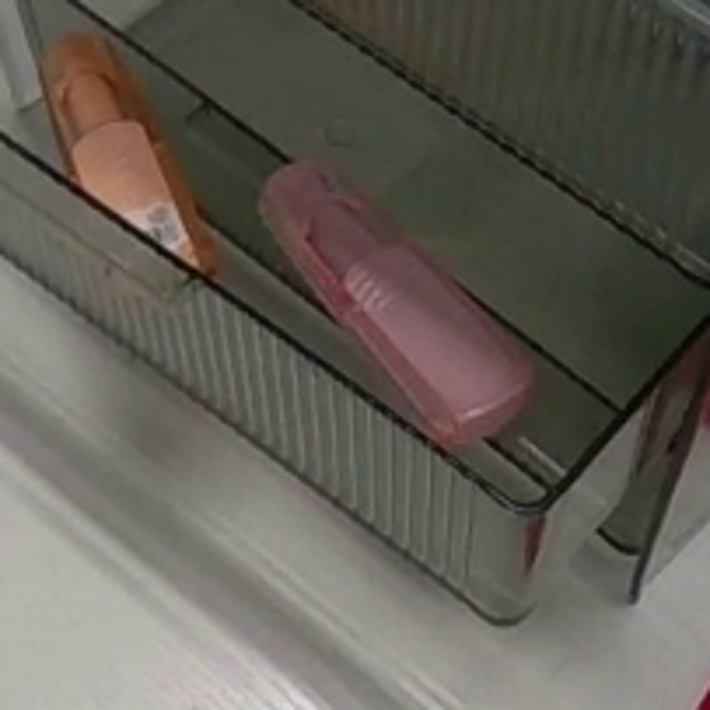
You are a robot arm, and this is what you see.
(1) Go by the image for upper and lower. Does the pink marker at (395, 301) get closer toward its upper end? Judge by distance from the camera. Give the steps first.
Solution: Ends: upper (276, 175); lower (510, 423)
Axis, lower to upper (right, down, forward): x=-0.59, y=-0.63, z=0.50
Result: Nope.
